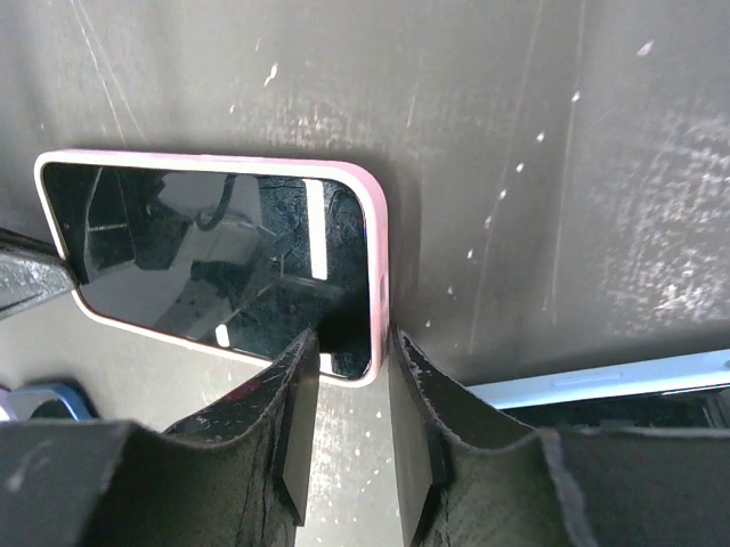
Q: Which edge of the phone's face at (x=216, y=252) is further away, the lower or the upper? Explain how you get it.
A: Normal (right, down, forward): x=-0.40, y=0.37, z=-0.84
Result: The lower edge.
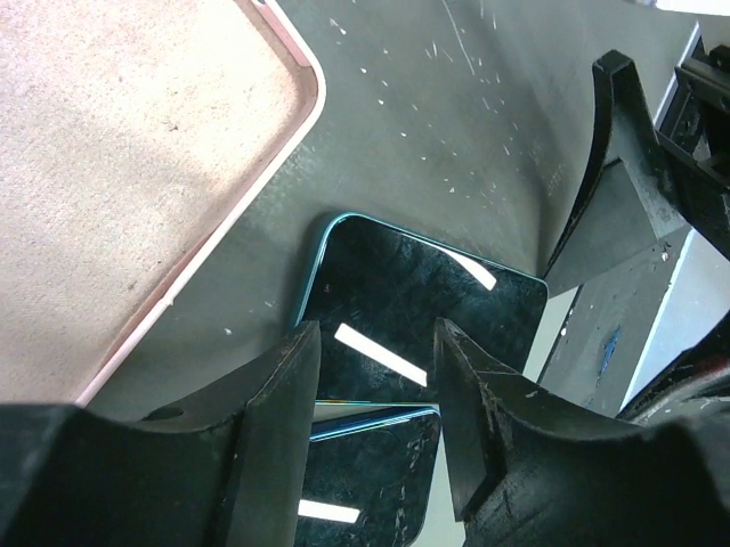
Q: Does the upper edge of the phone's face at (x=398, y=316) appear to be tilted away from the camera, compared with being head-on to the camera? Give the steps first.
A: Normal (right, down, forward): x=0.60, y=0.18, z=-0.78
Result: No.
